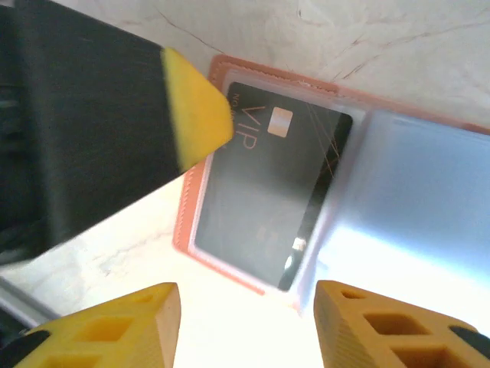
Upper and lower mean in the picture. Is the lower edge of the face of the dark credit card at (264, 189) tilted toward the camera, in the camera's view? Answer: No.
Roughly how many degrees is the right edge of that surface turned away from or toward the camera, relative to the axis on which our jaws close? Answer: 25 degrees toward the camera.
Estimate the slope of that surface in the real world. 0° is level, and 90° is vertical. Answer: 0 degrees.
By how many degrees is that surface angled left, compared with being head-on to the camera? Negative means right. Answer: 22
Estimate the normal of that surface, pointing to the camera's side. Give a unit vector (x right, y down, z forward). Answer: x=-0.41, y=0.24, z=-0.88
